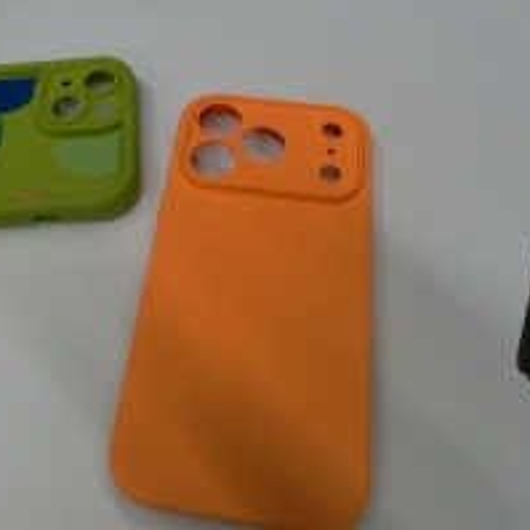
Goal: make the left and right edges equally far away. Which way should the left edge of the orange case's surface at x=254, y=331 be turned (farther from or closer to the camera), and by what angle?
Turn it 3° farther from the camera.
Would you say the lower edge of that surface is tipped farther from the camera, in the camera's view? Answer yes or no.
No.
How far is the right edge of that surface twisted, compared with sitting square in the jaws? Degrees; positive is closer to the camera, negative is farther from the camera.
4
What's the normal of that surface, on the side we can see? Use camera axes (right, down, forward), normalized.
(0.06, -0.41, -0.91)
